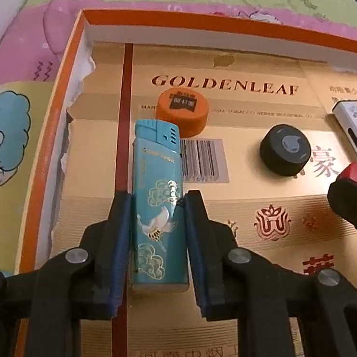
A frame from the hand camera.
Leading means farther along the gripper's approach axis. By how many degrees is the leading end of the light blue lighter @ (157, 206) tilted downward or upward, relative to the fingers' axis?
36° upward

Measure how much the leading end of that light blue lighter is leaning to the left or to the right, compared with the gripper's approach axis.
2° to the left

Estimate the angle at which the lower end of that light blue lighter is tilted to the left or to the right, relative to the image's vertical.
2° to the right

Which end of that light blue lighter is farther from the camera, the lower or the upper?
the upper end

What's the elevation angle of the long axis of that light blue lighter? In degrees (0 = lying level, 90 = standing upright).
1°

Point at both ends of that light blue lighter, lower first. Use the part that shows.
(160, 292) and (154, 119)

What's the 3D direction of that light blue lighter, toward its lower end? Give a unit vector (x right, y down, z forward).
x=0.07, y=0.89, z=-0.46

